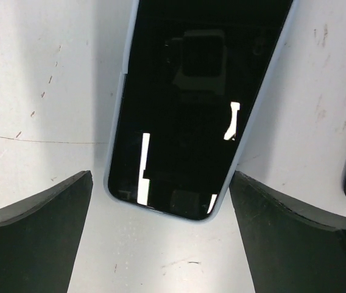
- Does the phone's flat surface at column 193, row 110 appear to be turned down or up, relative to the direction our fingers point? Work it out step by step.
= Normal (right, down, forward): (-0.09, 0.31, -0.95)
Fingers: (-0.03, -0.77, 0.64)
Result: Up
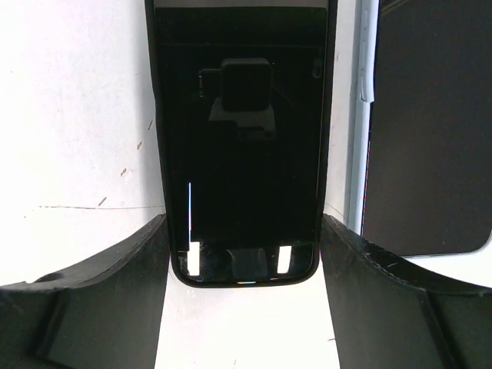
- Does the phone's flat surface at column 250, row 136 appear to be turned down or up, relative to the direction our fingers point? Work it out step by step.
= Normal (right, down, forward): (0.04, 0.30, -0.95)
Fingers: (0.01, -0.77, 0.64)
Result: Up
